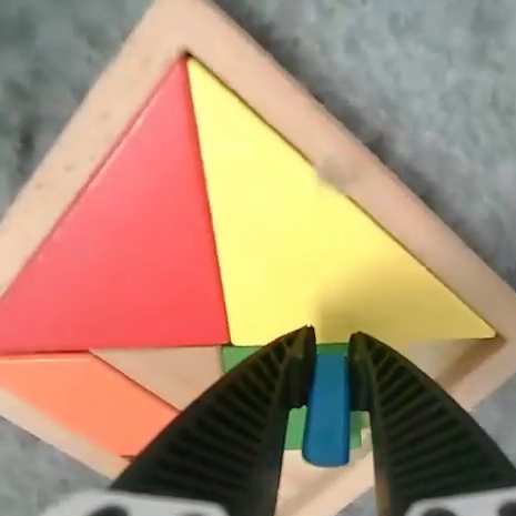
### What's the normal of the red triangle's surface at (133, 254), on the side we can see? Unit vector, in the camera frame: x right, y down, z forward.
x=-0.17, y=0.39, z=-0.91

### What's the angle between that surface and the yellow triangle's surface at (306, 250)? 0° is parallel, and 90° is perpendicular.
1 degree

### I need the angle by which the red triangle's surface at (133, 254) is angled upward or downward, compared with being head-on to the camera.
down by 24 degrees

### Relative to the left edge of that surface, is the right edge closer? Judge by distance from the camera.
yes

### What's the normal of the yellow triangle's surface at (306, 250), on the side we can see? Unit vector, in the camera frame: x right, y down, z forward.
x=-0.15, y=0.39, z=-0.91

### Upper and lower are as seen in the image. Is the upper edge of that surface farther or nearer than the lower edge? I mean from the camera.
nearer

